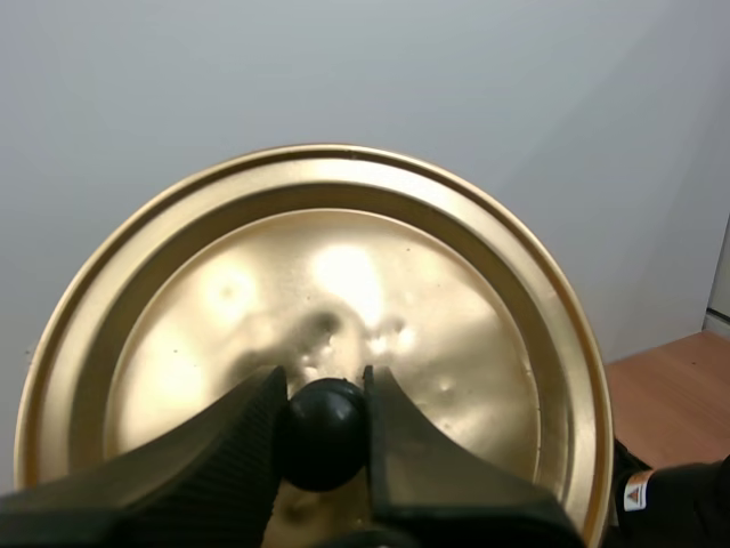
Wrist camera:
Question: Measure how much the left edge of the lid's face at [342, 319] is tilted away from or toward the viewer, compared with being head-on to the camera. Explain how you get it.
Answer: Normal (right, down, forward): (0.04, -0.21, -0.98)
Result: 0°

